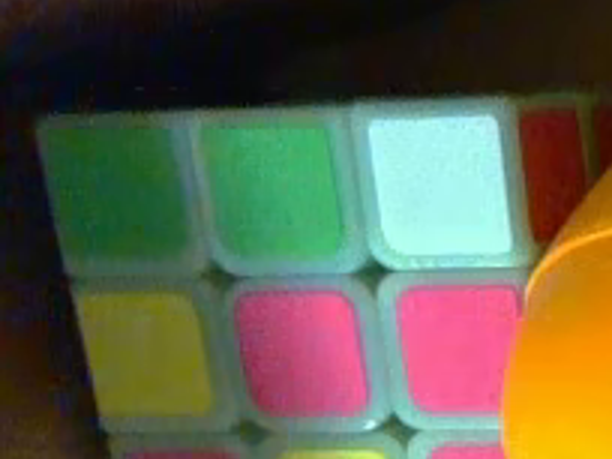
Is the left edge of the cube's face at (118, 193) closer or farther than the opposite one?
Farther
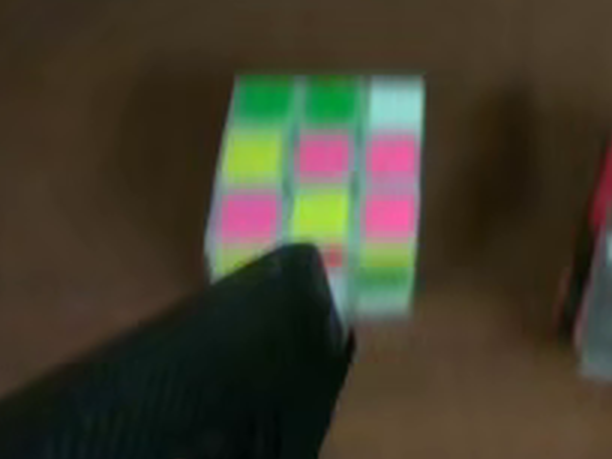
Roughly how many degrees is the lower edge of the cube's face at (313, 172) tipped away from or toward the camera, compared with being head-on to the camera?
25 deg toward
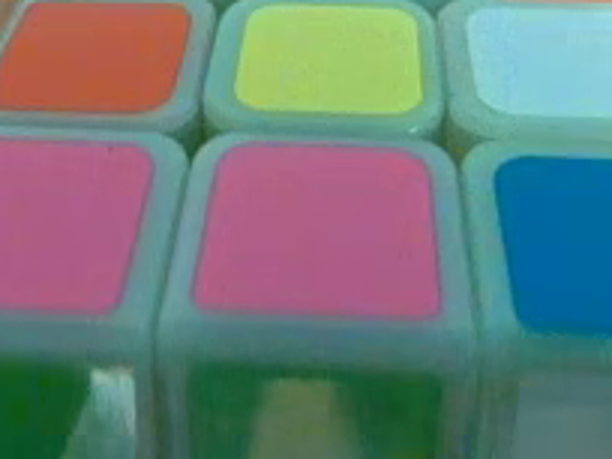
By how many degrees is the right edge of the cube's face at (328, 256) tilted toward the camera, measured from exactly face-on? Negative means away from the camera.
-3
